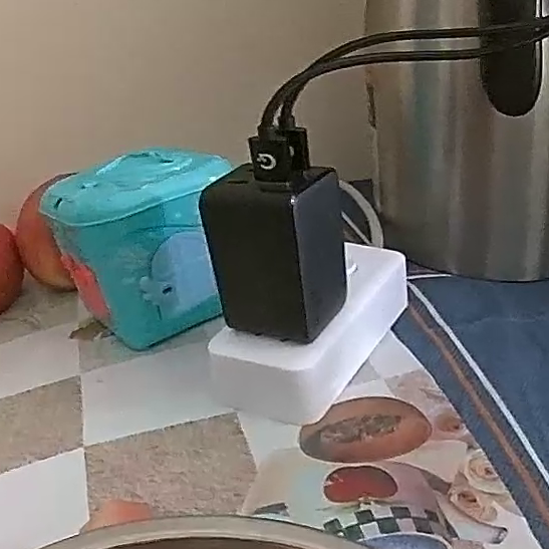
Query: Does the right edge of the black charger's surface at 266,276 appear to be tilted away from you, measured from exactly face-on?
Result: no
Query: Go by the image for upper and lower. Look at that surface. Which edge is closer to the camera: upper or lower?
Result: upper
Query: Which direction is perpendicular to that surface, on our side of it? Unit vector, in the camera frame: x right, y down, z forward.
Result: [-0.40, 0.48, -0.78]
